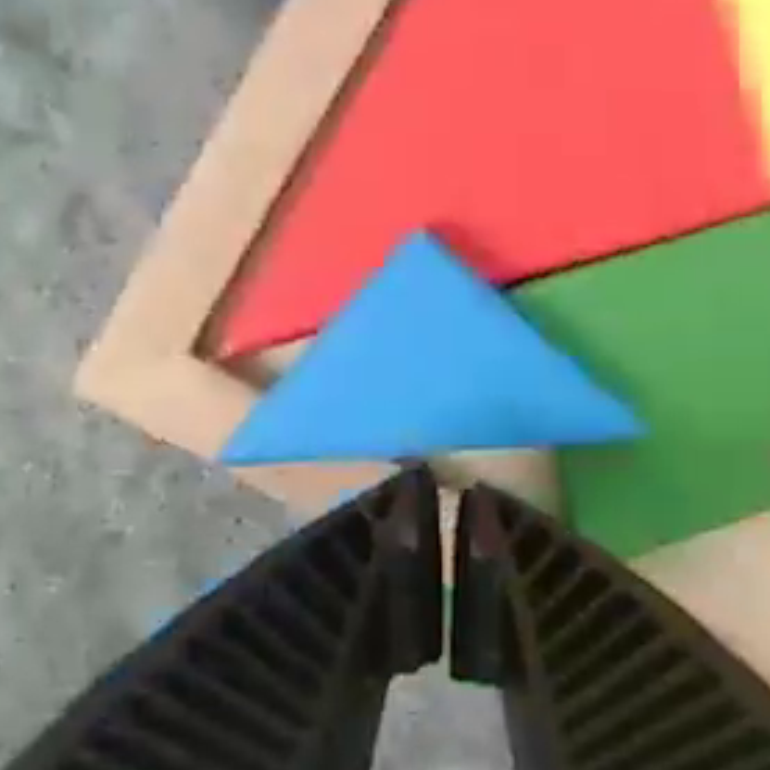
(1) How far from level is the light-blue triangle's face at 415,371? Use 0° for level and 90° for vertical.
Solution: 4°.
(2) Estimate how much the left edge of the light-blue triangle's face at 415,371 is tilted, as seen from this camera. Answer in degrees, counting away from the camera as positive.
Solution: 2
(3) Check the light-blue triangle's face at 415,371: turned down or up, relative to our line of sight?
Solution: Down.
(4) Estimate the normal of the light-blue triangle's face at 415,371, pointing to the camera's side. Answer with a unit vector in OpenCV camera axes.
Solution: [-0.05, 0.16, -0.99]
